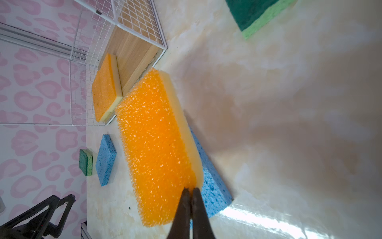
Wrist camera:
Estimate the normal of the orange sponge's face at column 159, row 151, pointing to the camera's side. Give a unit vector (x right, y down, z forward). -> x=-0.51, y=-0.08, z=-0.86
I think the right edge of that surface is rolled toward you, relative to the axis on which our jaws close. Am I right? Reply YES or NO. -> YES
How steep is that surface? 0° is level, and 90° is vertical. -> 10°
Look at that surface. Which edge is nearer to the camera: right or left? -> right
